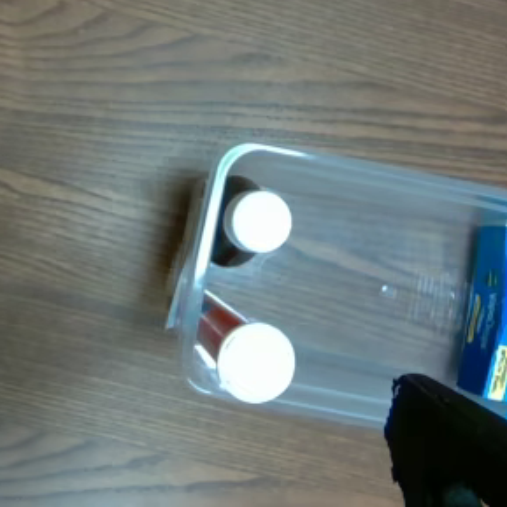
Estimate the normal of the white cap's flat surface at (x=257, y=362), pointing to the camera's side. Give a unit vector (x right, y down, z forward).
[0.28, 0.07, -0.96]
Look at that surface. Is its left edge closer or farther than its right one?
Closer
